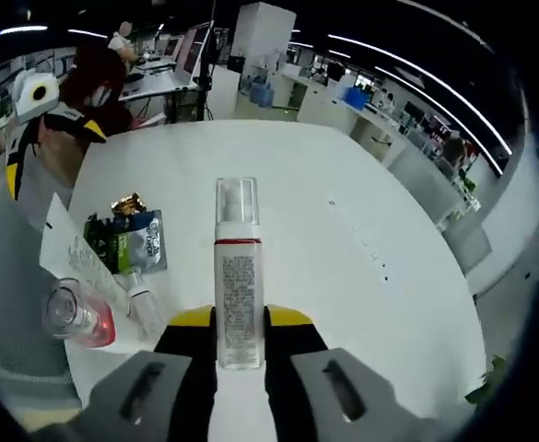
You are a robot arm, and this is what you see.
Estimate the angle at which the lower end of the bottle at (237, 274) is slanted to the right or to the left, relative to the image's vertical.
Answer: Right by 1°.
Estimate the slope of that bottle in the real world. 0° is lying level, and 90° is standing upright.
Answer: 24°.
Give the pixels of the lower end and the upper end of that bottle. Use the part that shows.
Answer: (240, 368) and (236, 178)
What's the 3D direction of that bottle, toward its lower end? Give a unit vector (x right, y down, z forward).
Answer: [0.06, 0.96, -0.26]
